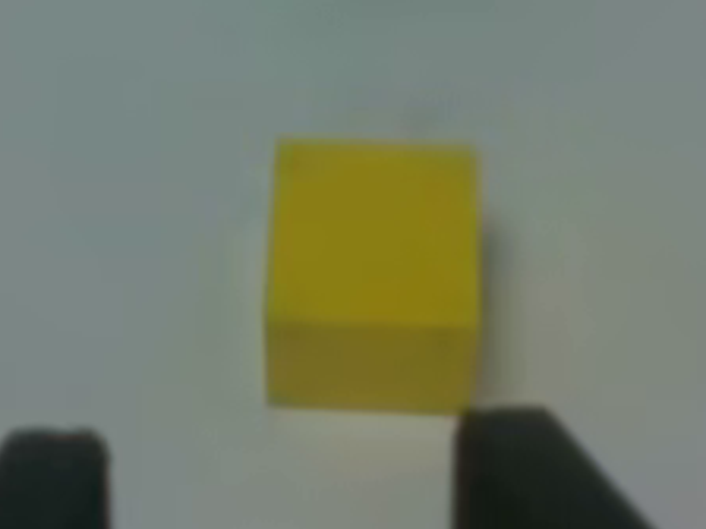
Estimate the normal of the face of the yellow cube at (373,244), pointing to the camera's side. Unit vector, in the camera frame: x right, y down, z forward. x=0.02, y=-0.49, z=-0.87
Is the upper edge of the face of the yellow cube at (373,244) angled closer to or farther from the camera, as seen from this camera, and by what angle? 30 degrees farther from the camera
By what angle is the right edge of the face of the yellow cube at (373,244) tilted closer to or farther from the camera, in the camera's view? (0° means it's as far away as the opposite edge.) 2 degrees farther from the camera
